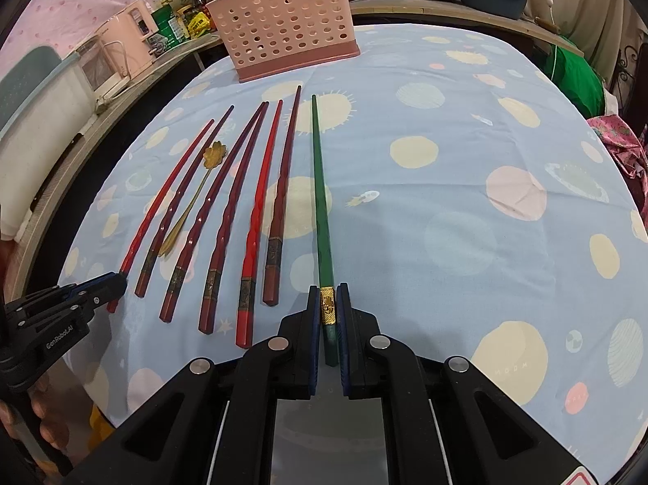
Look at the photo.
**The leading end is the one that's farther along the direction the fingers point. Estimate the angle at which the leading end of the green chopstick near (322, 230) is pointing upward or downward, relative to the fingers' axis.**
Up by 41°.

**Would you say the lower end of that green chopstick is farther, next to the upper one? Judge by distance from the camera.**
No.

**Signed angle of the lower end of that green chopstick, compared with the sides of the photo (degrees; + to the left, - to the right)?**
-4

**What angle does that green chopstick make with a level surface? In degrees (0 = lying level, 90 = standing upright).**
2°.

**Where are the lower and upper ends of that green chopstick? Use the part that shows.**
(332, 366) and (313, 94)

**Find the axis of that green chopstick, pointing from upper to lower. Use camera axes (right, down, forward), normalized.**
x=0.06, y=0.84, z=-0.53

